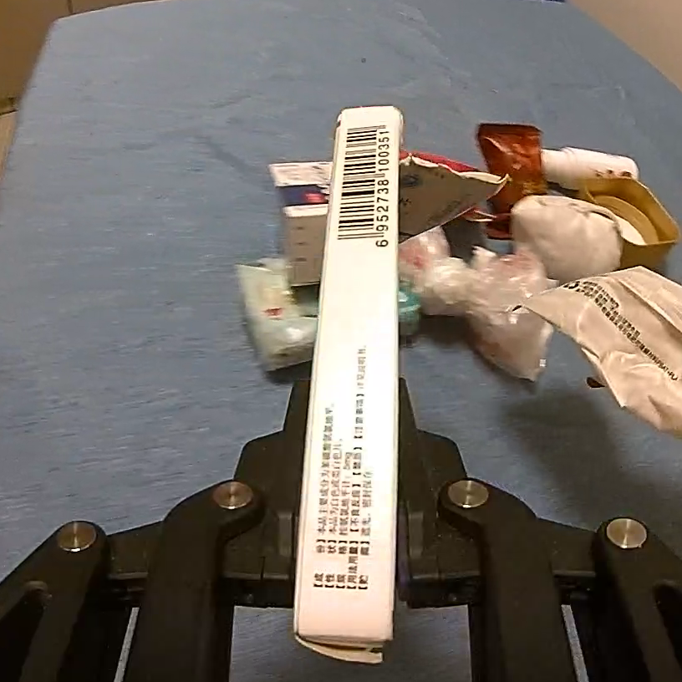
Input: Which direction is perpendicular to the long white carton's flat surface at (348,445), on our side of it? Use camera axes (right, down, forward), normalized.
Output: x=-0.17, y=-0.45, z=-0.88
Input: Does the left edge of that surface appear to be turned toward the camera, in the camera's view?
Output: Nope.
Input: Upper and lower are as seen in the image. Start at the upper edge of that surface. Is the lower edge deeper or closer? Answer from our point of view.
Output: Closer.
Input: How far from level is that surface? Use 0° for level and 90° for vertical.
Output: 16°.
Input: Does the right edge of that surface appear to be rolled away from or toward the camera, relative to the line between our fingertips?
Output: Toward.
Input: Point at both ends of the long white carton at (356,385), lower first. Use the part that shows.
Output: (338,661) and (371,105)
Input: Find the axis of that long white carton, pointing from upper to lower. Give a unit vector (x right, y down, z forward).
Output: x=-0.07, y=0.89, z=-0.45
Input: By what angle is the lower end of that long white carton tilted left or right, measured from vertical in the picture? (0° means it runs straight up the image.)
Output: Left by 3°.
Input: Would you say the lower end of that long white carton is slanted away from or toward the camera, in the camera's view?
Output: Toward.
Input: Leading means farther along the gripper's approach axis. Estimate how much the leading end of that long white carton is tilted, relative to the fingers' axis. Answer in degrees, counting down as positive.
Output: -39
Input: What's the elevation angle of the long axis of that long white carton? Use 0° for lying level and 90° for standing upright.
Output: 5°.
